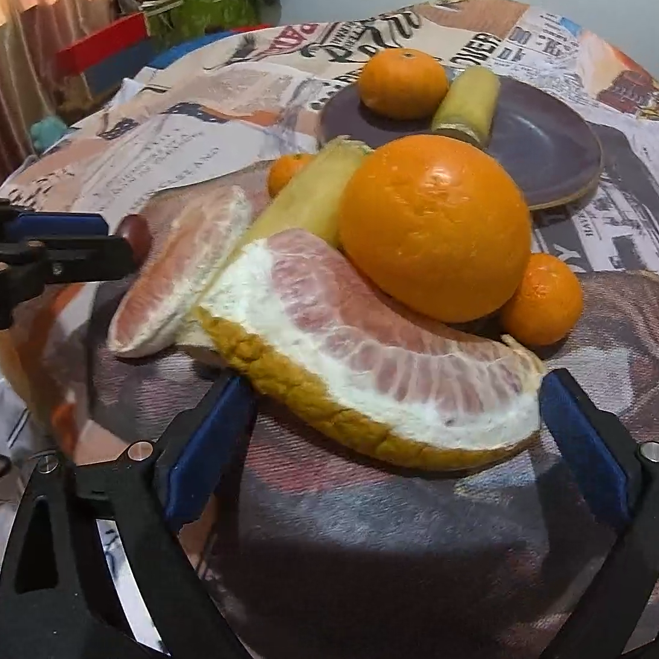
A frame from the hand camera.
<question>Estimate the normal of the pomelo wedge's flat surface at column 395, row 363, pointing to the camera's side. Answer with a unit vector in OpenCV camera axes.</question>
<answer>x=0.19, y=-0.47, z=-0.86</answer>
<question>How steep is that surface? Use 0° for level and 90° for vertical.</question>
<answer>16 degrees</answer>
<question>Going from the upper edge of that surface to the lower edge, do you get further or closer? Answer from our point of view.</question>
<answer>closer</answer>
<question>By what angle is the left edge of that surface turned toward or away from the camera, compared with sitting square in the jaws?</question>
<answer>19 degrees toward</answer>
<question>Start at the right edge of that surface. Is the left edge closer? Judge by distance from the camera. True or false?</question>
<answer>true</answer>
